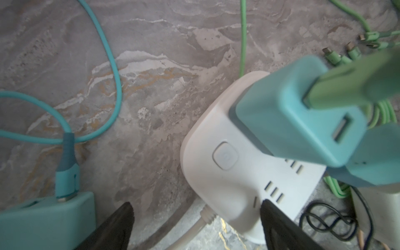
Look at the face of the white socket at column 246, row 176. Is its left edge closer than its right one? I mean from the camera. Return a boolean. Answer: true
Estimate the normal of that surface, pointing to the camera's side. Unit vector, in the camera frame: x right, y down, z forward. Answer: x=0.22, y=-0.06, z=-0.97
